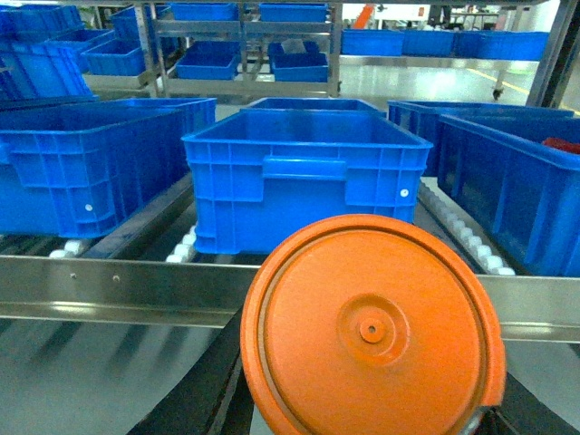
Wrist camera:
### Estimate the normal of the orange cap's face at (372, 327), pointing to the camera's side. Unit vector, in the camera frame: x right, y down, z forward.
(0.00, -0.23, -0.97)

